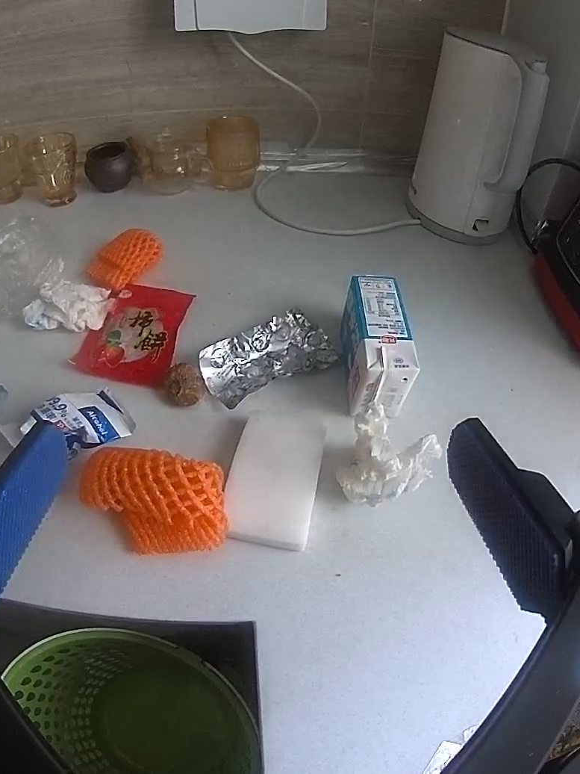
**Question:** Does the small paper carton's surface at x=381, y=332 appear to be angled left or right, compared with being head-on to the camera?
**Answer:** right

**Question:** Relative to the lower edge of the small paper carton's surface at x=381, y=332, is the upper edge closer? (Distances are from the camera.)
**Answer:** no

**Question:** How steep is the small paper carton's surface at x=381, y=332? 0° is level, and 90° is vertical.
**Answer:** 1 deg

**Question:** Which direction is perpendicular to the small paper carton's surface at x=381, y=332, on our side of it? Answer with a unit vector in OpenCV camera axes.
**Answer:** x=0.08, y=-0.58, z=-0.81

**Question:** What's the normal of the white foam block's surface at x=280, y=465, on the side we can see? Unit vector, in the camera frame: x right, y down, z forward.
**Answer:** x=0.07, y=-0.54, z=-0.84

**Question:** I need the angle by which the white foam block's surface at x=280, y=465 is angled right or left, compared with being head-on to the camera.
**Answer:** 4 deg right

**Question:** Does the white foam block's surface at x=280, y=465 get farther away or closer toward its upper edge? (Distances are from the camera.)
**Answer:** farther away

